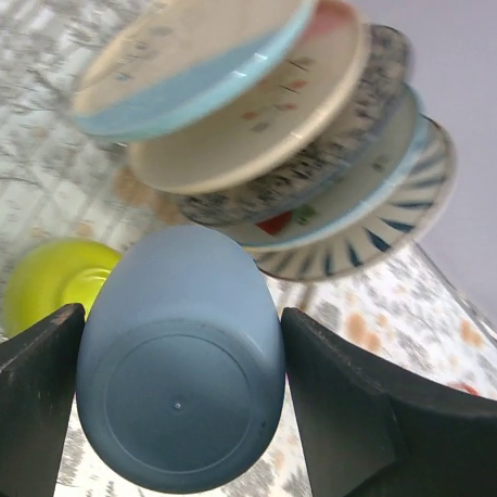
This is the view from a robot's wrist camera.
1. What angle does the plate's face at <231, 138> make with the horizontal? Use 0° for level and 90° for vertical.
70 degrees
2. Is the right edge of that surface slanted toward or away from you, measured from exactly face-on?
toward
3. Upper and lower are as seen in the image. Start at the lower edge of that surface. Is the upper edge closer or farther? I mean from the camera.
farther
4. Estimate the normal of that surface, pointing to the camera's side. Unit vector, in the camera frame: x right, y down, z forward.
(-0.39, -0.62, -0.68)
